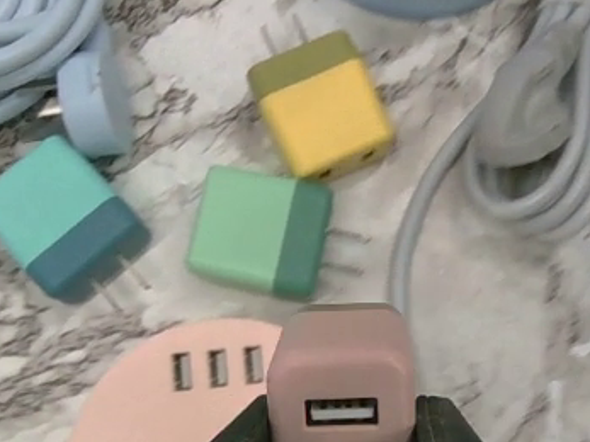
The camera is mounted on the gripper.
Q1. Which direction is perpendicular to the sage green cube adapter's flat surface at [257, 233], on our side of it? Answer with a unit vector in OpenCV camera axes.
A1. x=-0.07, y=-0.23, z=-0.97

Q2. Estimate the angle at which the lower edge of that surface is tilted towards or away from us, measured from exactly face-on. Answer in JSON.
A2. {"direction": "towards", "degrees": 12}

